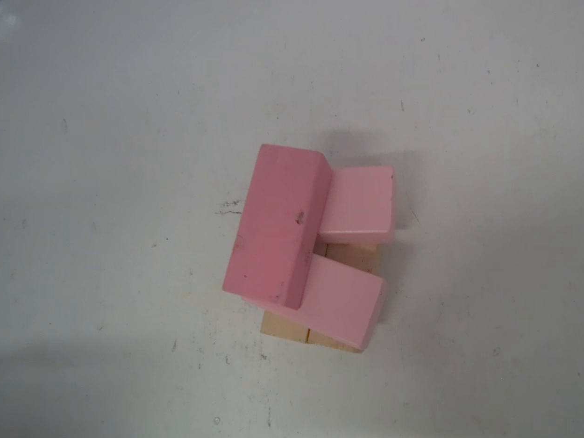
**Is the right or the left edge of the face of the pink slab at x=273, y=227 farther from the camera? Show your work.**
Normal (right, down, forward): x=-0.35, y=-0.33, z=-0.87
Result: Left

